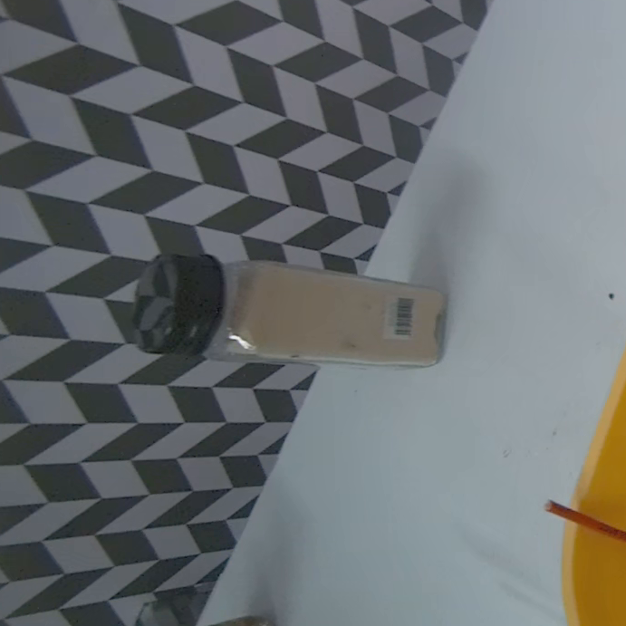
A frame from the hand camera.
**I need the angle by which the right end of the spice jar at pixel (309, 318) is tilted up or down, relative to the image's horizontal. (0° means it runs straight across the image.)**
Down by 7 deg.

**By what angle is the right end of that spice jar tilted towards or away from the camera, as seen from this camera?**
Away by 23 deg.

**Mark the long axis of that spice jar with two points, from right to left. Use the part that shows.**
(443, 335) and (134, 298)

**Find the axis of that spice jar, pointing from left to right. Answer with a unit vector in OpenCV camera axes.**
[0.91, 0.18, 0.38]

